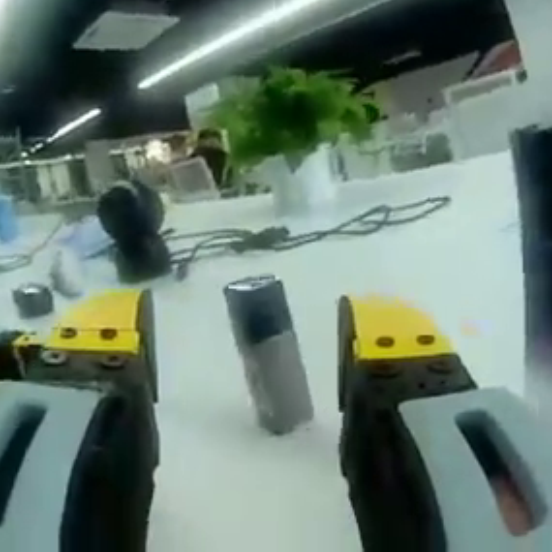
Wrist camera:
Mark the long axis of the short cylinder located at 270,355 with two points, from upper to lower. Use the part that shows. 250,277 and 291,432
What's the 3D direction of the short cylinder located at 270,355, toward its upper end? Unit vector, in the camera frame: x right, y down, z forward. (-0.22, -0.94, -0.24)
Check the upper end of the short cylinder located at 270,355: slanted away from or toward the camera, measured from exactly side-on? toward the camera
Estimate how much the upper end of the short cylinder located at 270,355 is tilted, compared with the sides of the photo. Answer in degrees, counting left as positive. 15
